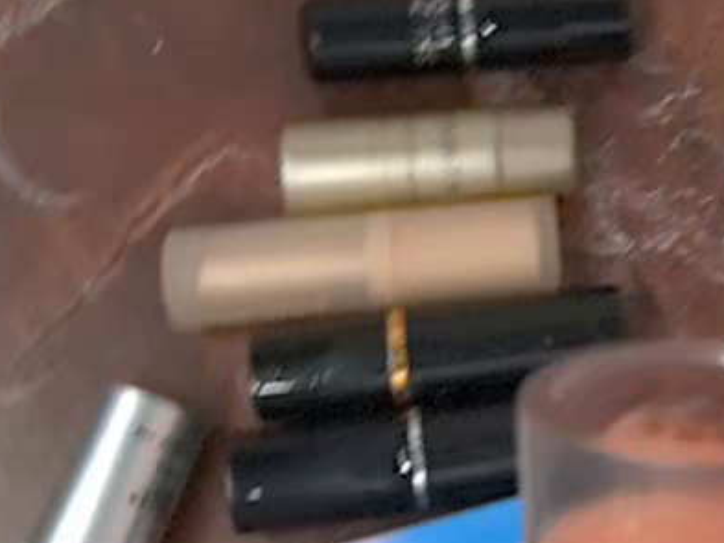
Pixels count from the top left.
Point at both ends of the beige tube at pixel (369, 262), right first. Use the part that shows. (560, 243) and (162, 283)
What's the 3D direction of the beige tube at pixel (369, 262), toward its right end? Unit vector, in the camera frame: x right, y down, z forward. (0.99, -0.09, -0.14)
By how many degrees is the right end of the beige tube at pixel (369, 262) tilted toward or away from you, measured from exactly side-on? 8° toward.
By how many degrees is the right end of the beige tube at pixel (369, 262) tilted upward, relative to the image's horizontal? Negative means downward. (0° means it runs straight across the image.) 6
